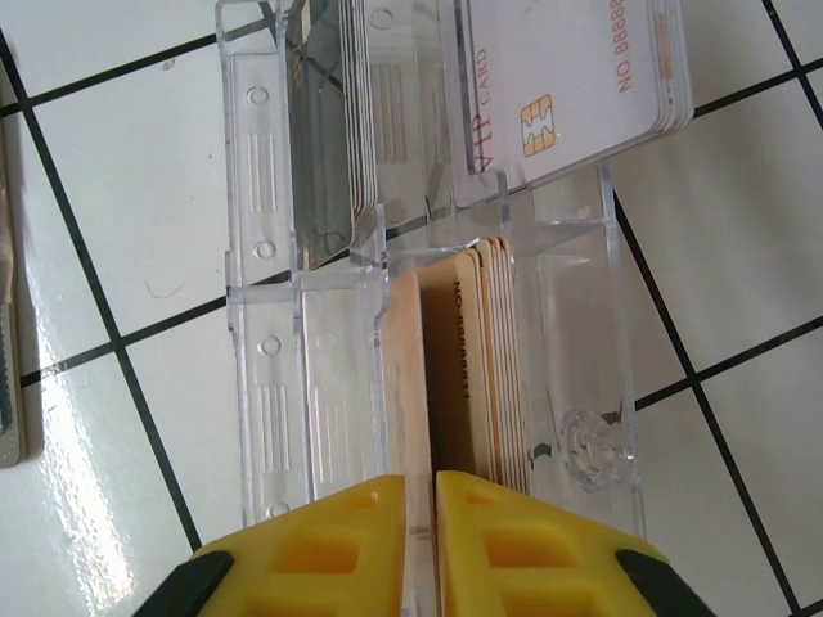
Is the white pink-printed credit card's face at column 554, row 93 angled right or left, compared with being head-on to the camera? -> left
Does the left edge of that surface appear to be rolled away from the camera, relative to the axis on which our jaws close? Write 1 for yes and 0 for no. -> 1
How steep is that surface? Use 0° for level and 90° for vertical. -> 56 deg
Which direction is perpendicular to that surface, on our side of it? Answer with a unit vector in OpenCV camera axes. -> (-0.79, 0.00, -0.61)
